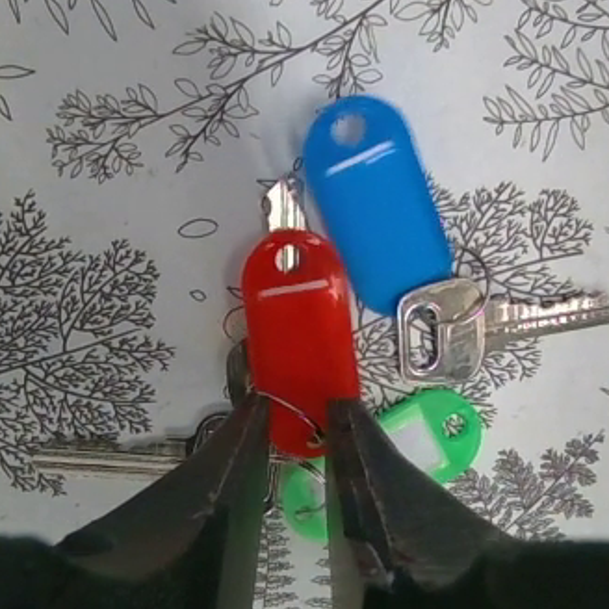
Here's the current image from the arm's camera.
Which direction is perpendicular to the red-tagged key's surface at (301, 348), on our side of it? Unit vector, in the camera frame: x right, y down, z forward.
[0.03, 0.21, -0.98]

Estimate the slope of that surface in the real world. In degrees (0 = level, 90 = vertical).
7°

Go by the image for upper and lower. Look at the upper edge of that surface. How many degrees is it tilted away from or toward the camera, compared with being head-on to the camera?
15° toward the camera

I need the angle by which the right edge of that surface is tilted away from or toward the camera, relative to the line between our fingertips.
2° away from the camera

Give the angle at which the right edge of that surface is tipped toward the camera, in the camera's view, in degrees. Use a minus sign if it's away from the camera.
-1

